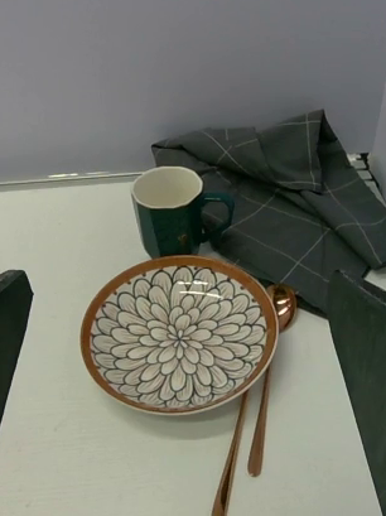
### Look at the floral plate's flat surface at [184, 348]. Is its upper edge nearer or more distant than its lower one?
more distant

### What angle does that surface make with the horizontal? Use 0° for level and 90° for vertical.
1 degree

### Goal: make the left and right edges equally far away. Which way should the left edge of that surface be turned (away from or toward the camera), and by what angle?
turn it toward the camera by 4 degrees

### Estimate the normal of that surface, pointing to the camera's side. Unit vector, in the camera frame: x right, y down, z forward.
(-0.05, -0.71, -0.70)

